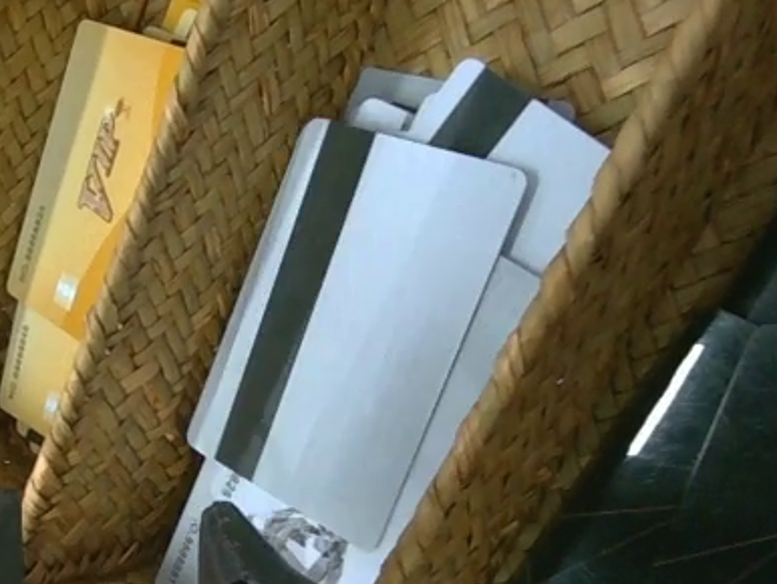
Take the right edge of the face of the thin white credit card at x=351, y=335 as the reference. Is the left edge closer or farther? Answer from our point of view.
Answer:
farther
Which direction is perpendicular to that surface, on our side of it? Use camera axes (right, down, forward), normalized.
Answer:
(-0.46, -0.09, -0.88)
